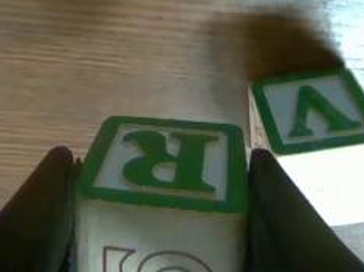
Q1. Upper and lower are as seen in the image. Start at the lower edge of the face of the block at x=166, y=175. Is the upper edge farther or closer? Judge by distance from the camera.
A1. farther

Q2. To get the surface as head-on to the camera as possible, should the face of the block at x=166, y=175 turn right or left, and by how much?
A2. 0 degrees

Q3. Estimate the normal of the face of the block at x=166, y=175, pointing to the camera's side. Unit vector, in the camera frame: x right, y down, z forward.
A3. [0.01, -0.81, -0.59]

